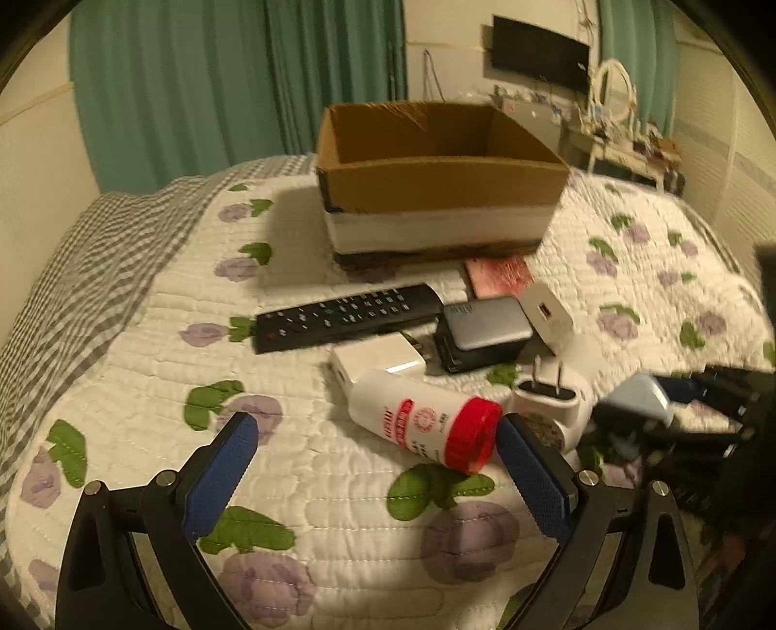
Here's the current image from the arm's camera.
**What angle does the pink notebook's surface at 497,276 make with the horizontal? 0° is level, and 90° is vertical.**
18°

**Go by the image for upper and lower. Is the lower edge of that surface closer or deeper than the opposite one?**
closer

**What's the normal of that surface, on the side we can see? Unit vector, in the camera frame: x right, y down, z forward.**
(0.05, -0.55, -0.83)

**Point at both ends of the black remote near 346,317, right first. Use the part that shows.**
440,298 and 252,338

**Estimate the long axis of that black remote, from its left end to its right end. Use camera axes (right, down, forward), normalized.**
(0.93, -0.20, 0.30)

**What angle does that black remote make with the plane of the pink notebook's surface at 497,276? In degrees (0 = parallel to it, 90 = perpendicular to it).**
5°

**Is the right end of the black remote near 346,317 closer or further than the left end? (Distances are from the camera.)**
further

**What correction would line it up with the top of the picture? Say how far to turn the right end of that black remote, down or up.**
turn it 12° down

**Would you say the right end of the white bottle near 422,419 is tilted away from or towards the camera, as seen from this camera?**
towards

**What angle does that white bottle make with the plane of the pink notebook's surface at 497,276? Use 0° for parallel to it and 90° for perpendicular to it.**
28°

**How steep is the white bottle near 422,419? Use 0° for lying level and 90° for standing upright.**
14°

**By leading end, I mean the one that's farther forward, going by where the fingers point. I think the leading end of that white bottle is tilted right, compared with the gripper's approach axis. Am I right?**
no

